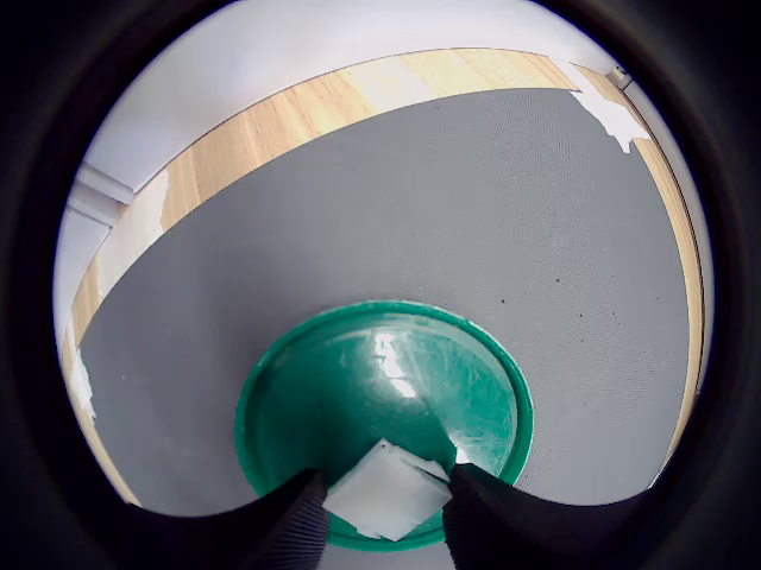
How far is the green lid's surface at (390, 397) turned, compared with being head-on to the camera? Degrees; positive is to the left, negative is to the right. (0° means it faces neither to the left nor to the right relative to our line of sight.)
-3
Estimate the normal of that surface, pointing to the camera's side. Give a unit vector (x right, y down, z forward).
x=0.02, y=-0.09, z=-1.00
